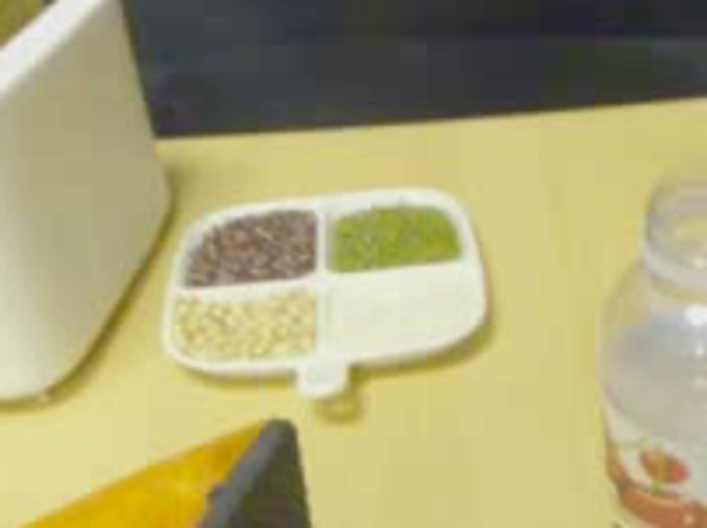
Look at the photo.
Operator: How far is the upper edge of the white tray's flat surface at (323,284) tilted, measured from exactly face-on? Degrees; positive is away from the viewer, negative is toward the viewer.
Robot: 53
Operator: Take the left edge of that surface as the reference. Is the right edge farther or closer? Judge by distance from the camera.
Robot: closer
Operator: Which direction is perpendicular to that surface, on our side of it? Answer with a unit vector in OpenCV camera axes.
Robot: [-0.15, -0.80, -0.58]
